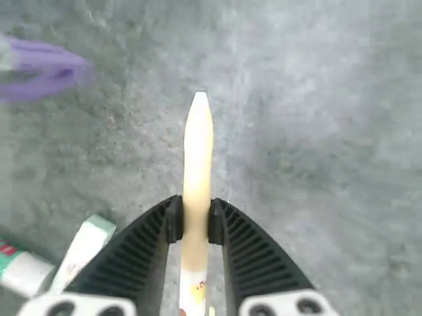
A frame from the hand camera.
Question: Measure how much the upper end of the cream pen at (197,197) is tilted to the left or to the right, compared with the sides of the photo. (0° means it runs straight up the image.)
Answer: 2° to the right

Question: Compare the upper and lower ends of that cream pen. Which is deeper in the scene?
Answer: the lower end

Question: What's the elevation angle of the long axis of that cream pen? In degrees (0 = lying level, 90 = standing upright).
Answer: 1°

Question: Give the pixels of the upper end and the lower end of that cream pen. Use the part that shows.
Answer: (201,91) and (192,315)

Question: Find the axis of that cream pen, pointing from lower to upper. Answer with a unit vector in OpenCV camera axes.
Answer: x=0.04, y=-0.99, z=-0.14

